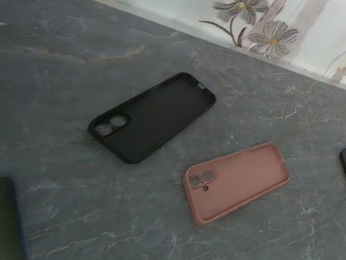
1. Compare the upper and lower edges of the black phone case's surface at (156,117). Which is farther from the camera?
Upper.
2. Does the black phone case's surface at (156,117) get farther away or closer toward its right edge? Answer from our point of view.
Farther away.
